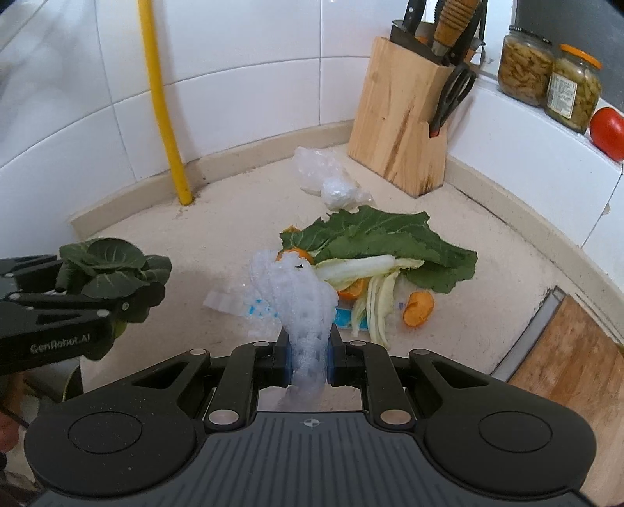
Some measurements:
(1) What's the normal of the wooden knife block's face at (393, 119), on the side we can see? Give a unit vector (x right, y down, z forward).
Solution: (-0.82, 0.41, -0.40)
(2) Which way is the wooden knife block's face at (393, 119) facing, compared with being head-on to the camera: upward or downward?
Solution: down
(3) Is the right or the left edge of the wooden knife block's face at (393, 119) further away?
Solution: left
